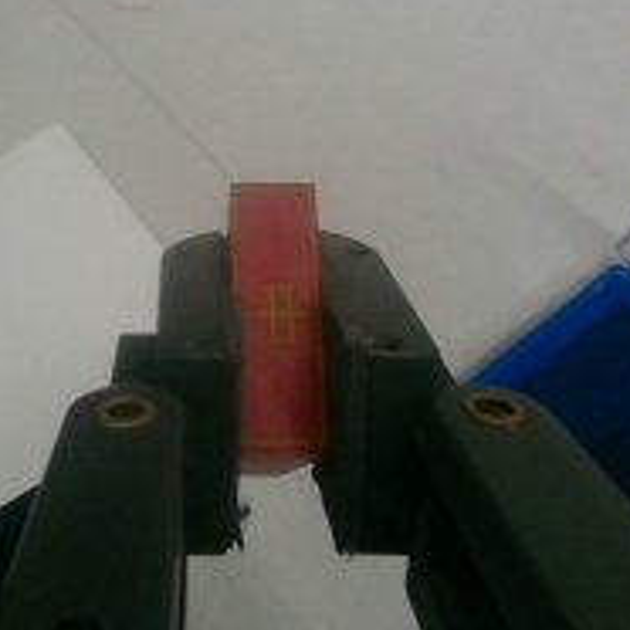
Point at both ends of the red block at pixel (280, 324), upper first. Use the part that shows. (270, 182) and (290, 472)
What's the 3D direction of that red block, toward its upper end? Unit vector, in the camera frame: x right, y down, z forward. [-0.08, -0.95, 0.32]
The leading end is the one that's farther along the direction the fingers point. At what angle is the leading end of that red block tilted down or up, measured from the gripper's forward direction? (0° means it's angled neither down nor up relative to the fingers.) 48 degrees up
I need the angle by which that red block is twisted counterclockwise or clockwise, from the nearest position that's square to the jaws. 2 degrees counterclockwise
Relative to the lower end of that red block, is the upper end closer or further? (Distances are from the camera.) further
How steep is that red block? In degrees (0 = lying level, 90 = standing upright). 9 degrees
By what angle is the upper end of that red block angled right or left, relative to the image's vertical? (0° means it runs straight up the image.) 4 degrees left
